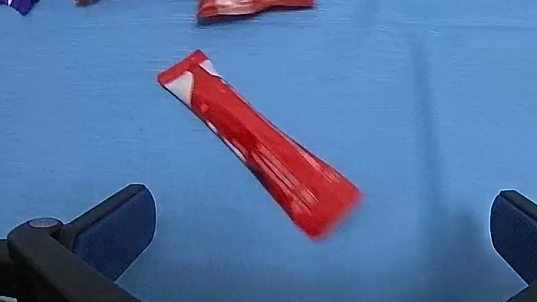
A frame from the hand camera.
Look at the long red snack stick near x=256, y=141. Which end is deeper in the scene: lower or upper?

Upper

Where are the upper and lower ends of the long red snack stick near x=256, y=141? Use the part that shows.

x=175, y=57 and x=340, y=223

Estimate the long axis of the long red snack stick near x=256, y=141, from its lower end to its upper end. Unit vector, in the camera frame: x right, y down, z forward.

[-0.62, -0.62, 0.49]

